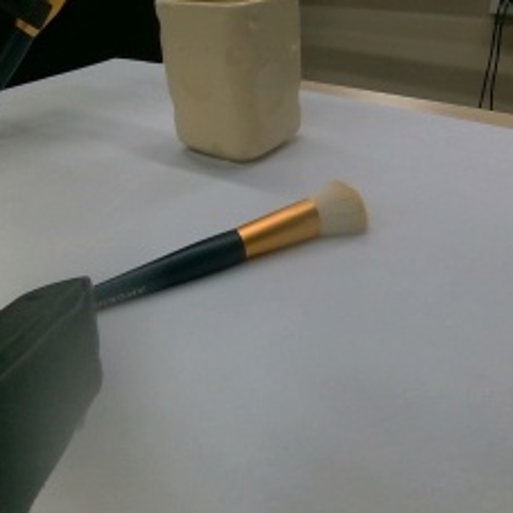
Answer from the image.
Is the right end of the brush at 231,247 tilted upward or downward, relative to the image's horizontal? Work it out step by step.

Ends: right 361,198; left 94,299
Result: up

